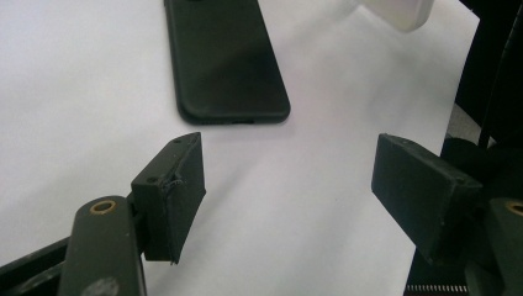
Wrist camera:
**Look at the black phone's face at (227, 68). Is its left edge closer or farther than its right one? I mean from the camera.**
closer

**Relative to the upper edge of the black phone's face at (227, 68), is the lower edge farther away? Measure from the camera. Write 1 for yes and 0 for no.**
0

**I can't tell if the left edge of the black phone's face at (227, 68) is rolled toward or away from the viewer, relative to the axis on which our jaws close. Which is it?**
toward

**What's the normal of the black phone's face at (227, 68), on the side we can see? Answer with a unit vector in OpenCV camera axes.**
(0.34, -0.41, -0.85)

